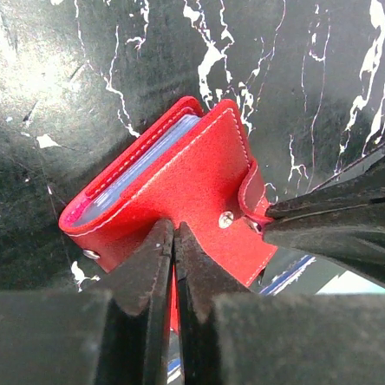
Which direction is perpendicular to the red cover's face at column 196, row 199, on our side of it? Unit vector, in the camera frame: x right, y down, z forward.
[0.65, 0.40, -0.65]

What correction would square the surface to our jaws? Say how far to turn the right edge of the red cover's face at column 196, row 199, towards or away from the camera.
turn it 39° towards the camera

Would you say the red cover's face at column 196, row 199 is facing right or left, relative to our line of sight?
right

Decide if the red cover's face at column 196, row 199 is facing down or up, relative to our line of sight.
down

